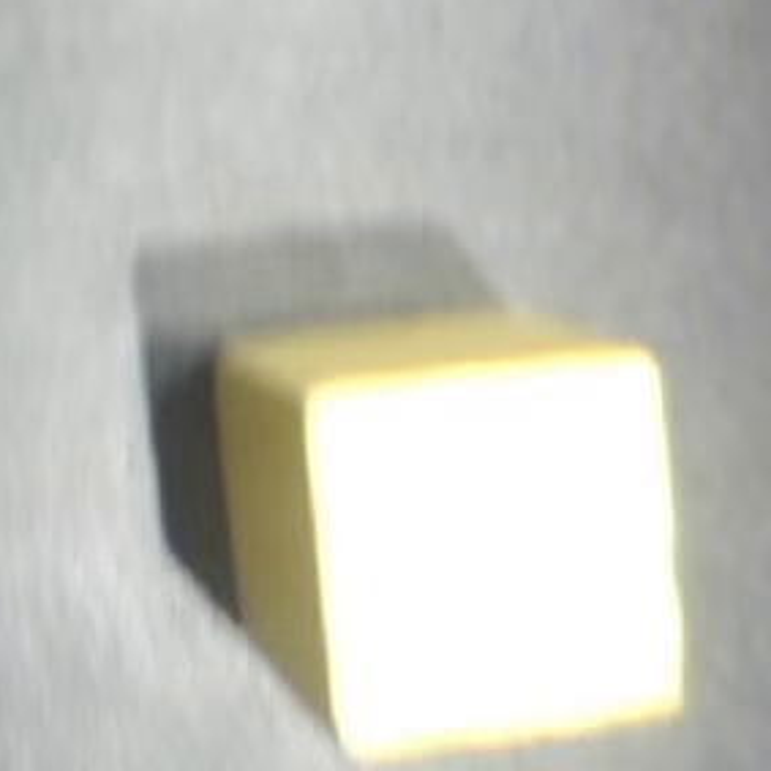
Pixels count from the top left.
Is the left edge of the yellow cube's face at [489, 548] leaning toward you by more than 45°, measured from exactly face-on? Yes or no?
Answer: No.
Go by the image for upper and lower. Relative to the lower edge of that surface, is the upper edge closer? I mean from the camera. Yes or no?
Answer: Yes.
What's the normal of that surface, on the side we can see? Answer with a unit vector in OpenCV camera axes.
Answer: x=0.31, y=0.13, z=-0.94
